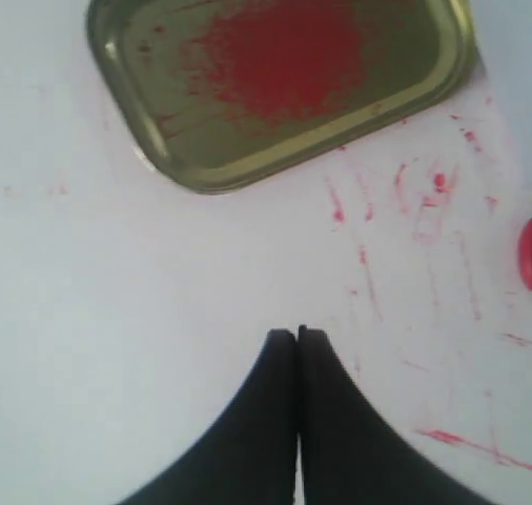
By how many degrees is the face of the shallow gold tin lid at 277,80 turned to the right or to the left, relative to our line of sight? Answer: right by 7 degrees
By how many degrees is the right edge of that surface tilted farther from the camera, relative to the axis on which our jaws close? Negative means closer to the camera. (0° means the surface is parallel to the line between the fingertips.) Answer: 8
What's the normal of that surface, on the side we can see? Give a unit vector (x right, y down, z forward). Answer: [0.09, 0.03, -1.00]
